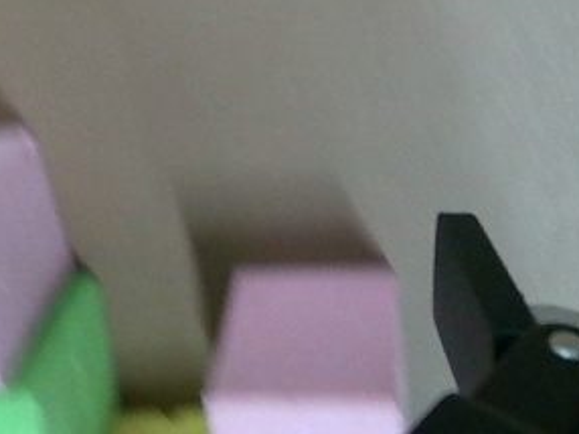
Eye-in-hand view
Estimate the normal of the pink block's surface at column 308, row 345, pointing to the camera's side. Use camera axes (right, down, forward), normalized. (-0.10, -0.84, -0.54)
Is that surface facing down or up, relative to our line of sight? Up
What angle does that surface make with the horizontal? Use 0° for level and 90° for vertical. 90°
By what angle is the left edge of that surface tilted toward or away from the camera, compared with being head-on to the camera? Away by 8°
